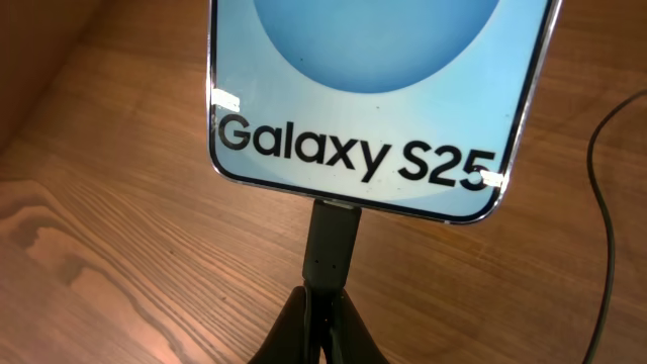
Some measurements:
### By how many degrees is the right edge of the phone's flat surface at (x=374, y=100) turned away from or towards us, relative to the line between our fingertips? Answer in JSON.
{"direction": "towards", "degrees": 11}

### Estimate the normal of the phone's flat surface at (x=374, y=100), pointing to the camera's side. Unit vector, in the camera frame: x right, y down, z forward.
x=-0.20, y=0.17, z=-0.97

